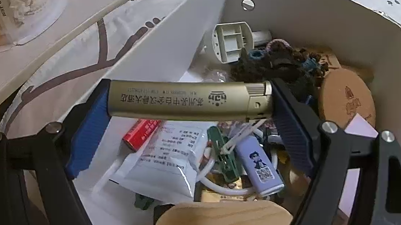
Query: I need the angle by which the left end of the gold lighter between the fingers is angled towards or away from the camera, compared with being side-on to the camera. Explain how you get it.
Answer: Ends: left (108, 96); right (272, 101)
Axis, right to left (right, down, forward): x=-1.00, y=-0.02, z=0.01
Result: away by 3°
